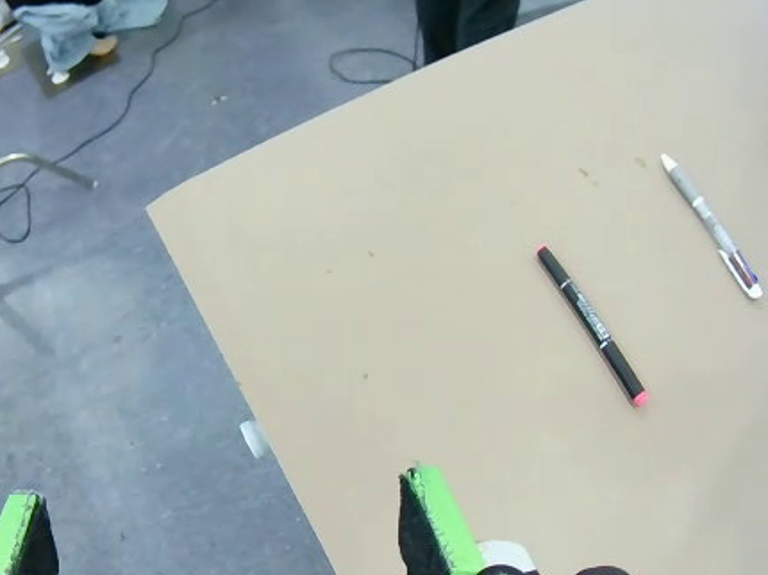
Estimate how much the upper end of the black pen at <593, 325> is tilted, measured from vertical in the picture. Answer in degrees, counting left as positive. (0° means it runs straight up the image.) 34
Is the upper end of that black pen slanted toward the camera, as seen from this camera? no
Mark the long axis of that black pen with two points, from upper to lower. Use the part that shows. <539, 247> and <643, 404>
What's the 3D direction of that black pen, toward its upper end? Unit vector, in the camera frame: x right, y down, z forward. [-0.46, -0.76, 0.46]
